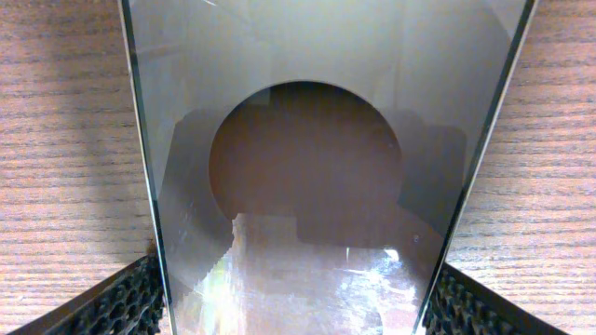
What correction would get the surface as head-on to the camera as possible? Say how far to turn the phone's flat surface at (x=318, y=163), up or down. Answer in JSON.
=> {"turn": "up", "degrees": 23}
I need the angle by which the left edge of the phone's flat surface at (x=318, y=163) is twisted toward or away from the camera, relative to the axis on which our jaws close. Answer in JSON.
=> {"direction": "away", "degrees": 1}
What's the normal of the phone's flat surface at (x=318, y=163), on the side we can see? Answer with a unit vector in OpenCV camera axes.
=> (-0.02, 0.40, -0.91)
